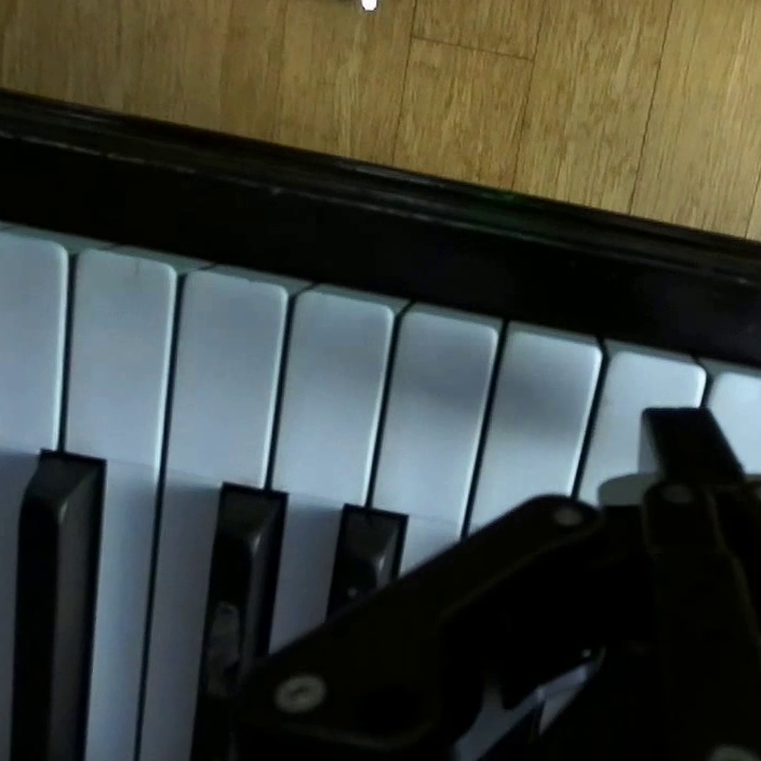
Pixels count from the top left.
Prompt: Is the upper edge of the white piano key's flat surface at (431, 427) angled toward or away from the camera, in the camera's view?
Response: Toward.

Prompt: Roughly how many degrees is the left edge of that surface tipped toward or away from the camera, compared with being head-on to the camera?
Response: Away by 7 degrees.

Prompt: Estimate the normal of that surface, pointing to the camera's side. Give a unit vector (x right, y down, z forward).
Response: [-0.17, 0.24, -0.96]

